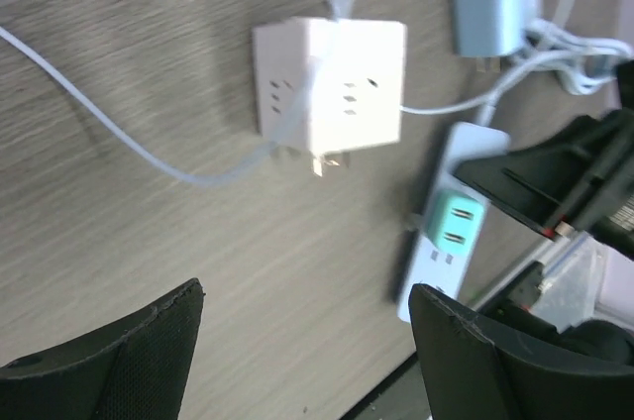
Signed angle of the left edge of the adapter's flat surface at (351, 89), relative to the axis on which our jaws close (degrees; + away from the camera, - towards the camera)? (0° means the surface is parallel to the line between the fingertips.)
-33
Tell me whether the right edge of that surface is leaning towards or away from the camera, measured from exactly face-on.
away
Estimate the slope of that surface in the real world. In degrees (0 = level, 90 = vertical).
0°
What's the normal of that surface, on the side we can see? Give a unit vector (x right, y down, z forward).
(0.55, 0.28, -0.78)
